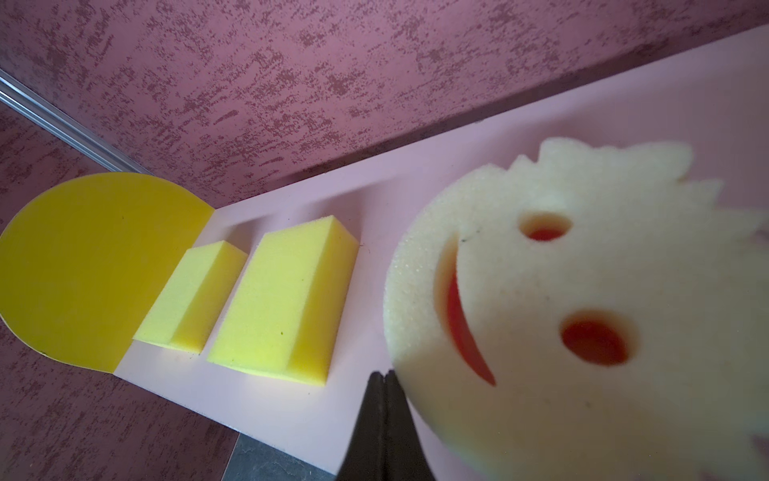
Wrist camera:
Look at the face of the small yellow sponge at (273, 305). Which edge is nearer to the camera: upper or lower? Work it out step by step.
Normal (right, down, forward): (-0.48, -0.53, -0.70)
Result: the lower edge
